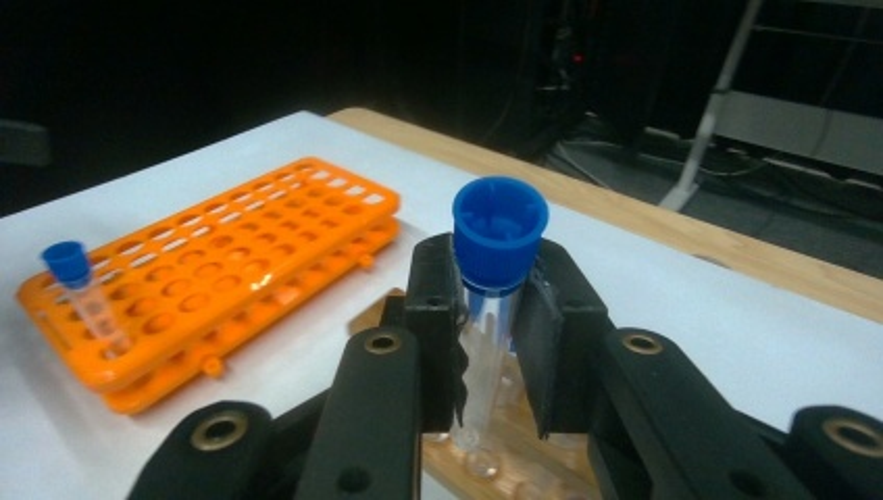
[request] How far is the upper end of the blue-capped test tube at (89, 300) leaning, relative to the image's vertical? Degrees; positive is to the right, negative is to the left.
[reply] -32
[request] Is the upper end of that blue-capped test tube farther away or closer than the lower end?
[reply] Closer.
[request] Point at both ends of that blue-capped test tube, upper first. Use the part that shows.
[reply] (55, 244) and (122, 353)
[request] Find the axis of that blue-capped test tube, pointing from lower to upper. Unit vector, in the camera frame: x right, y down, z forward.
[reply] x=0.14, y=-0.72, z=-0.68
